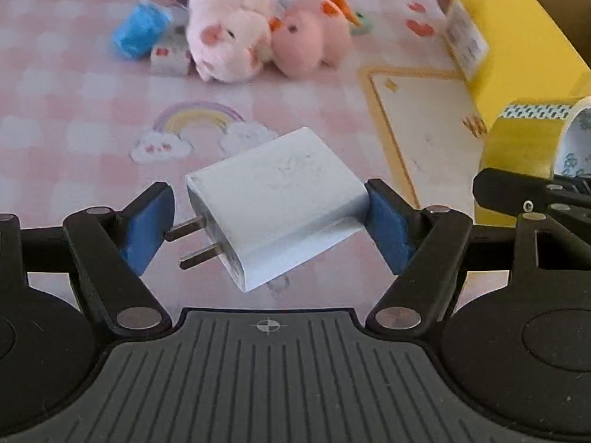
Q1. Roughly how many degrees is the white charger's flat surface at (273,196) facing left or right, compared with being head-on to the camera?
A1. Right by 2°

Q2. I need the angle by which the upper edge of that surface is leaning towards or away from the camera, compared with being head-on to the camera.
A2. Away from the camera by 36°

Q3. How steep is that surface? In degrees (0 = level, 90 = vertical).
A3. 8°

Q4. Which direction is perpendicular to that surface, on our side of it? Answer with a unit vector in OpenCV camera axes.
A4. (0.07, -0.54, -0.84)

